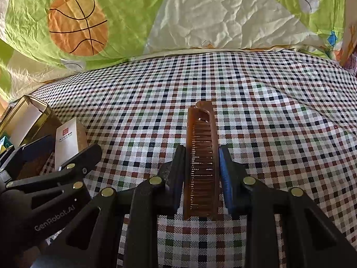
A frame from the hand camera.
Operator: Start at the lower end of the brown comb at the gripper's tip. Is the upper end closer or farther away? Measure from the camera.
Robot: Farther away.
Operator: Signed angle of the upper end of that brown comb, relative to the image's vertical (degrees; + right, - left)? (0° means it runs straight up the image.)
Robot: -1
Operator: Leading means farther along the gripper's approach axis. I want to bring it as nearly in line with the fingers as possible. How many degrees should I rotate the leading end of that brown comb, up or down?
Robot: Turn it 40 degrees down.
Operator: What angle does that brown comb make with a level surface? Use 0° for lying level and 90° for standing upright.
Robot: 9 degrees.
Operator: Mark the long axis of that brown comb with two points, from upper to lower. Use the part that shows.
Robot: 201,101 and 203,220
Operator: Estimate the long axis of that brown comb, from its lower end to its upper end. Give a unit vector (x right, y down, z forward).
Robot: [0.06, -0.89, 0.44]
